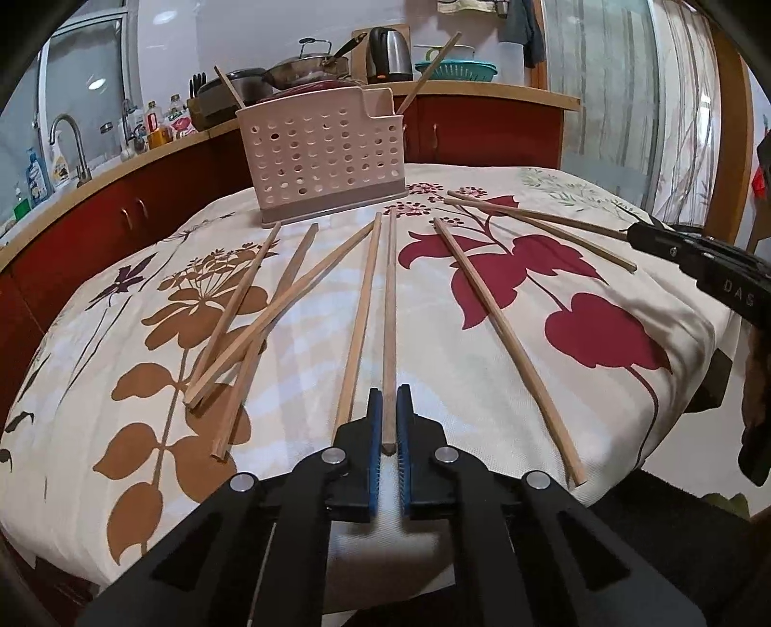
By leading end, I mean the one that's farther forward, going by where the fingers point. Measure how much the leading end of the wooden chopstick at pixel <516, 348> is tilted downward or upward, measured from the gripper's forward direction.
27° upward
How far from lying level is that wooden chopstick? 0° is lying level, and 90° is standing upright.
1°
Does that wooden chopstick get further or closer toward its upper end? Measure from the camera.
Further
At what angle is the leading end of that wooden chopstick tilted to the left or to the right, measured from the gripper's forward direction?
9° to the left
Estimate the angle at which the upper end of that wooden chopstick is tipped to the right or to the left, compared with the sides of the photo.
29° to the left
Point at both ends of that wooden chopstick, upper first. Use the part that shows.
<434, 219> and <580, 484>
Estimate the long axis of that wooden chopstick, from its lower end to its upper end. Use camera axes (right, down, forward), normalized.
[-0.13, -0.64, 0.75]
